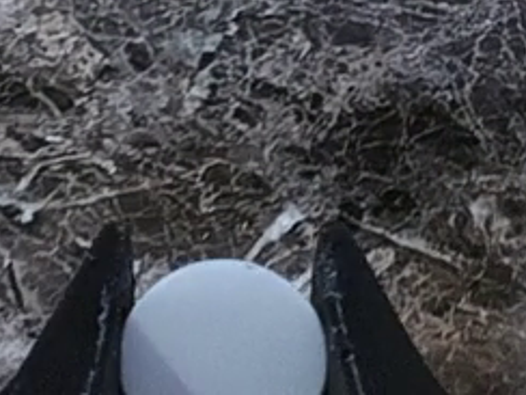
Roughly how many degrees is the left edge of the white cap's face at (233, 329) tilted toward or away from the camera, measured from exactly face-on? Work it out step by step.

Normal (right, down, forward): (-0.04, -0.20, -0.98)
Result: 5 degrees away from the camera.

